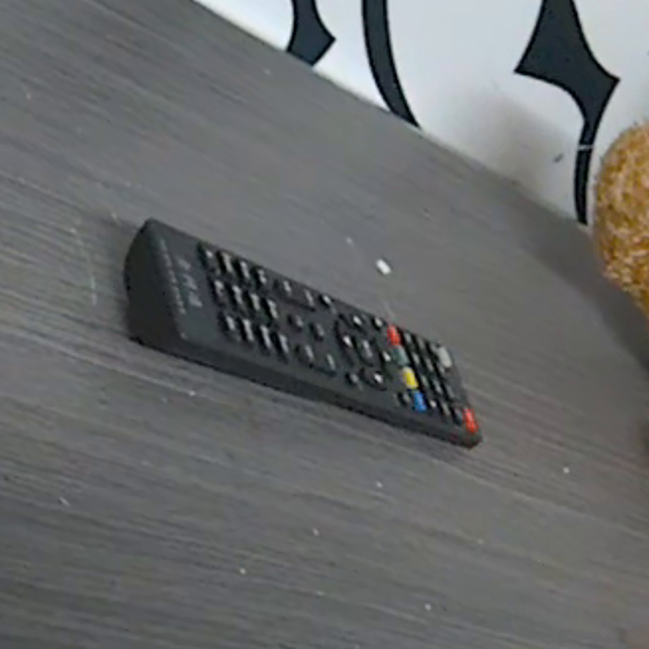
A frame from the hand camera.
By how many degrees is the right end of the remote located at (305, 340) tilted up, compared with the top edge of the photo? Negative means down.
-22
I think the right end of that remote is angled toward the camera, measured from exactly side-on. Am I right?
No.
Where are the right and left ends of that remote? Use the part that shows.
(489, 413) and (122, 268)
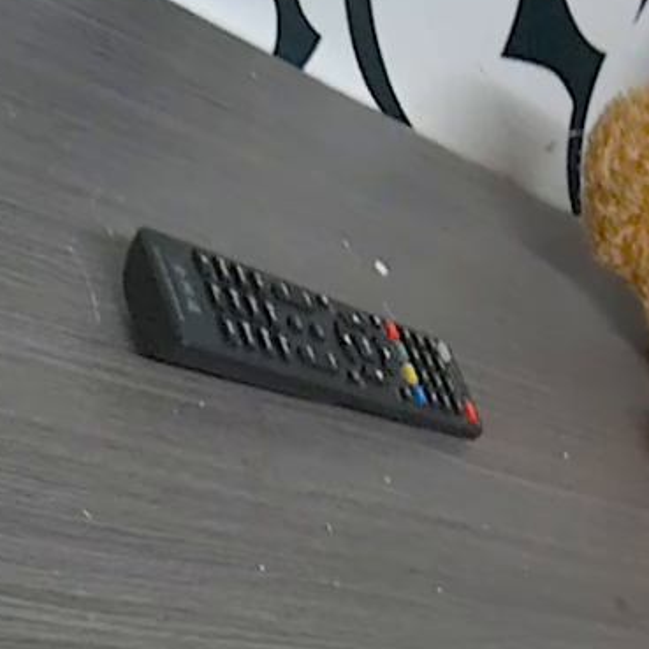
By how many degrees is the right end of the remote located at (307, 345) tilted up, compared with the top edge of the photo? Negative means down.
-18
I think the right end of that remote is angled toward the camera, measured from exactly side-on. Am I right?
No.
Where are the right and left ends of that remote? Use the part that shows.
(489, 404) and (121, 285)
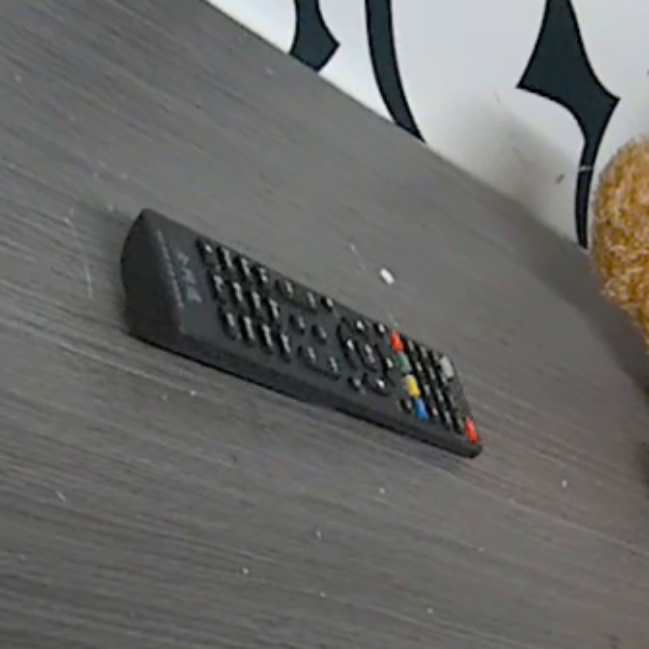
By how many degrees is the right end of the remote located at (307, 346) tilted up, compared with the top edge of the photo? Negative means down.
-24
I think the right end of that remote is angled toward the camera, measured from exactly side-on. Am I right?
No.
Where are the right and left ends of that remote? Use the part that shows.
(488, 427) and (119, 262)
